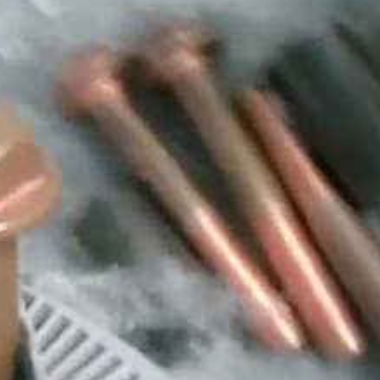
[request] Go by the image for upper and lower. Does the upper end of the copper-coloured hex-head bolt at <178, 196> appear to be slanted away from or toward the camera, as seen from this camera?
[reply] away
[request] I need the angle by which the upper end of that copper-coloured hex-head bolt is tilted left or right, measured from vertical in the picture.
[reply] 39° left
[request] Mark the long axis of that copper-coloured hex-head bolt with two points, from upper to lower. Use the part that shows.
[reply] <67, 57> and <299, 347>
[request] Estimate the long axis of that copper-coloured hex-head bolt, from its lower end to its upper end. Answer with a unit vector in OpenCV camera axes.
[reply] x=-0.60, y=-0.76, z=0.26
